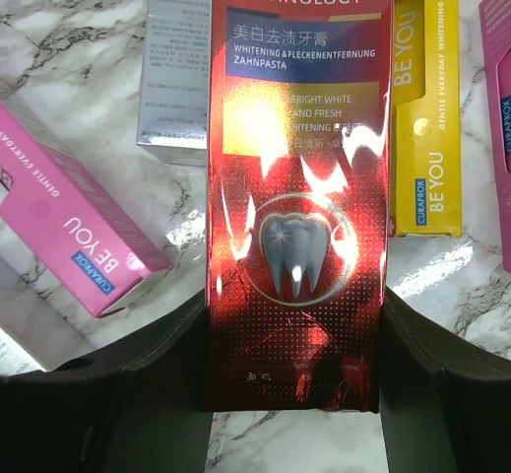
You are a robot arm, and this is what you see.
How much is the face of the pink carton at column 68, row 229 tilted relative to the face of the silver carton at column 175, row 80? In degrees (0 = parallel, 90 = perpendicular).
1°
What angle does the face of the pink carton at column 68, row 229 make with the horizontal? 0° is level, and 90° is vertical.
1°
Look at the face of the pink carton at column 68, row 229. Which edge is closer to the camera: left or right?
right
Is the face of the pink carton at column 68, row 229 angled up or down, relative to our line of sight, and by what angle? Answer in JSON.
{"direction": "up", "degrees": 2}
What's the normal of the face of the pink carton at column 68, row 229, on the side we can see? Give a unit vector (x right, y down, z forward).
[-0.07, -0.02, -1.00]
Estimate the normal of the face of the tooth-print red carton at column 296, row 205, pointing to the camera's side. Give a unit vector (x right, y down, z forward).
[-0.09, -0.02, -1.00]
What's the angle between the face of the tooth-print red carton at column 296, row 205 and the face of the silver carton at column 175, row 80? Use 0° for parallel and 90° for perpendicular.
2°
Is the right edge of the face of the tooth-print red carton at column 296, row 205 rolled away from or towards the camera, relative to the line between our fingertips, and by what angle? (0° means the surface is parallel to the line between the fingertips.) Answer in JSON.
{"direction": "away", "degrees": 4}
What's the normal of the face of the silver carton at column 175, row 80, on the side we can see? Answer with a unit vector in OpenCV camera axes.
[-0.07, -0.01, -1.00]
